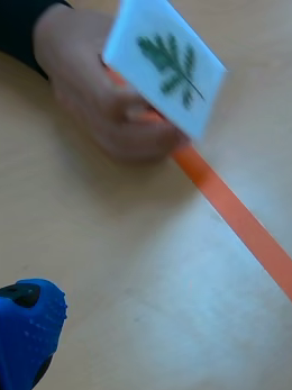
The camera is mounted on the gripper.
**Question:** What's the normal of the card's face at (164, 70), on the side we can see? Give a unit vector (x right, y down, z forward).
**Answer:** [0.63, 0.06, -0.77]

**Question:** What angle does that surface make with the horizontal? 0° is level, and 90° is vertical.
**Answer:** 61°

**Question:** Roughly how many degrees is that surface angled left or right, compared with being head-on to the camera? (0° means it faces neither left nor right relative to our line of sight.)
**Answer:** 42° right

